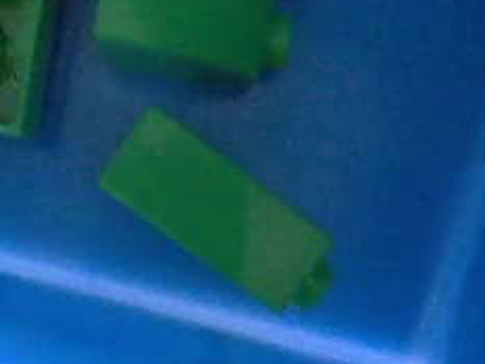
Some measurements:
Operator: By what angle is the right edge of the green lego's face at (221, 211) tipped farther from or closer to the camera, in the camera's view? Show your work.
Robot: Normal (right, down, forward): x=0.00, y=-0.10, z=-0.99
Result: 1 degree closer
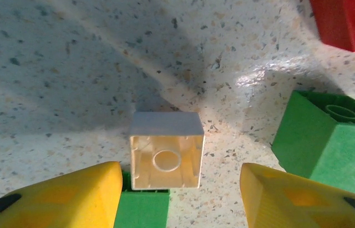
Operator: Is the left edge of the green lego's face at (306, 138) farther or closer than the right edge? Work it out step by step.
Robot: Normal (right, down, forward): x=-0.99, y=-0.05, z=-0.14
Result: farther
